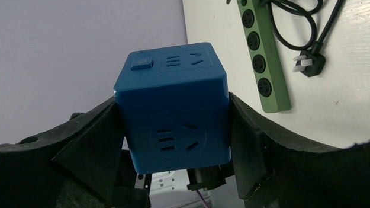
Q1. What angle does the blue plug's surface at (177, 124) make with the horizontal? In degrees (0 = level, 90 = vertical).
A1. 72 deg

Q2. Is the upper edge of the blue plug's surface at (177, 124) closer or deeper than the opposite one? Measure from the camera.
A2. Closer

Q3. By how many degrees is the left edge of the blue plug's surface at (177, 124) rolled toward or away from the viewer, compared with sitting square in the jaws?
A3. 3 deg toward

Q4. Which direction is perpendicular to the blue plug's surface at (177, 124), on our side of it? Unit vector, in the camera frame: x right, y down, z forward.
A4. [0.05, 0.51, -0.86]

